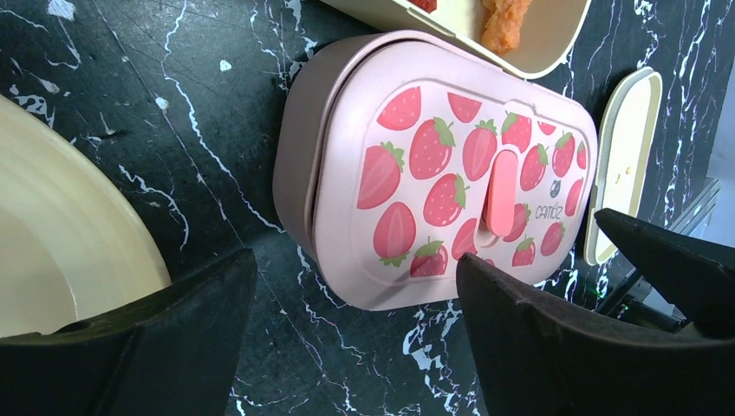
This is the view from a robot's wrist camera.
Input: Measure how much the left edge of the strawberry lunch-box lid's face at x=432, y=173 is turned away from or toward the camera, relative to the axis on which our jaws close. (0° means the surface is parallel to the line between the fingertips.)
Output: toward by 34 deg
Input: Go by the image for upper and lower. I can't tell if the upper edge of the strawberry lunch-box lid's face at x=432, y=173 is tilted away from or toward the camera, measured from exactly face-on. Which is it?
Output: toward
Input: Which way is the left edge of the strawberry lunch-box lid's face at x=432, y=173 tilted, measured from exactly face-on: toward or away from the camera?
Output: toward
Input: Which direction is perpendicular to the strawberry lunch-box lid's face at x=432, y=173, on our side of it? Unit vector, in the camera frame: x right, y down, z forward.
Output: (0.57, 0.25, -0.78)
